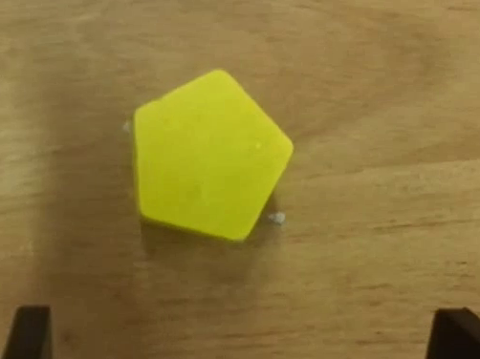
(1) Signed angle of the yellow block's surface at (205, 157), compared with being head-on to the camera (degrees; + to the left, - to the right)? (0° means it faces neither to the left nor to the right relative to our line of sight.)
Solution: -8
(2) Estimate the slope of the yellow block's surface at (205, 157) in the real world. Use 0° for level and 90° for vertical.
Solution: 5 degrees
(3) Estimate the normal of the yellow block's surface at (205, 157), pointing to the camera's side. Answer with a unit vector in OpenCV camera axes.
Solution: [0.19, 0.02, -0.98]
